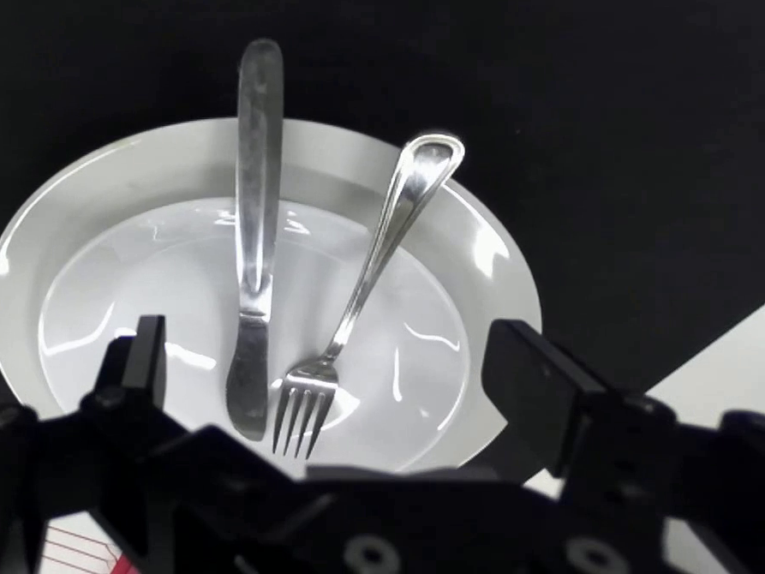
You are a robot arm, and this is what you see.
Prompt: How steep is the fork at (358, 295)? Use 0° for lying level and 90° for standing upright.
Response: 5°

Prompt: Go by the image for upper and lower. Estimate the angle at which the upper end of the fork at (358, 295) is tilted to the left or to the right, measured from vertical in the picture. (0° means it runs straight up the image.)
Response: 27° right

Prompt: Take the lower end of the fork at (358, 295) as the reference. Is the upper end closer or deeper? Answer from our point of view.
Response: closer

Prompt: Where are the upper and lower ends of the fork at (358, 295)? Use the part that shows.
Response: (442, 130) and (277, 453)

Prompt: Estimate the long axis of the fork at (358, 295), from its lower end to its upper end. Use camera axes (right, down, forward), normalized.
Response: (0.35, -0.67, -0.65)

